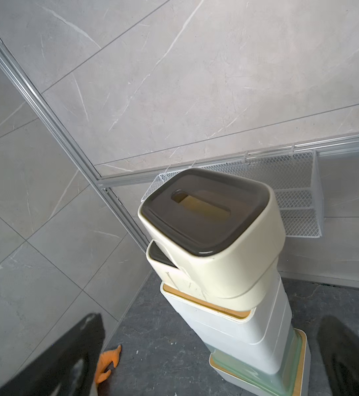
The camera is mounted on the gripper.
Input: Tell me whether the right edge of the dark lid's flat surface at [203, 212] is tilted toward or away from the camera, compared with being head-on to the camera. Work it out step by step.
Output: Normal (right, down, forward): (-0.44, -0.76, -0.48)
Result: toward the camera
